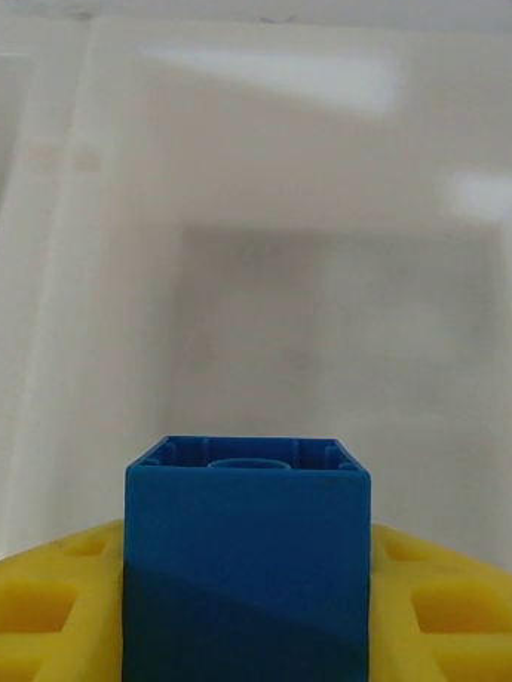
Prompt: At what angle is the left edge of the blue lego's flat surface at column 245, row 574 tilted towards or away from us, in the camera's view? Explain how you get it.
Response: Normal (right, down, forward): x=0.00, y=-0.04, z=-1.00
Result: 1 degree away.

